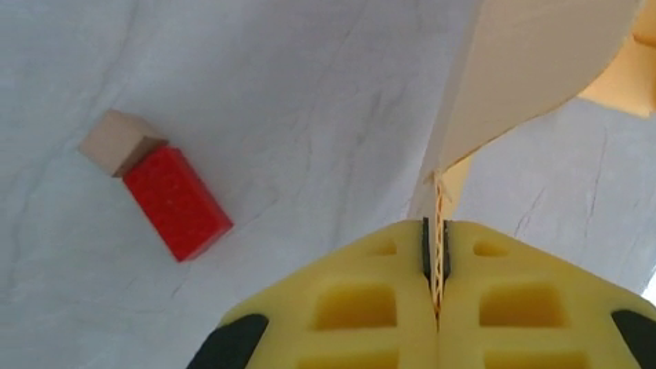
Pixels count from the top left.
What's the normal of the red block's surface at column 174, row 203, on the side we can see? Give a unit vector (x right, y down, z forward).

(-0.15, -0.08, -0.99)

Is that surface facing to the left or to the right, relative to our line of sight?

left

